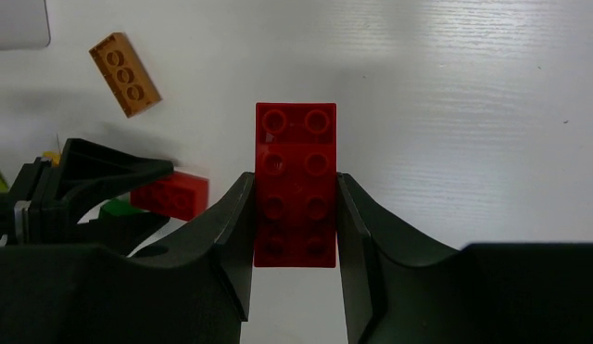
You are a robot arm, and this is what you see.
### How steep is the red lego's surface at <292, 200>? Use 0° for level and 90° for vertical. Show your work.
Normal (right, down, forward): [-0.02, 0.11, -0.99]
Up: [-0.27, 0.38, -0.89]
Result: 22°

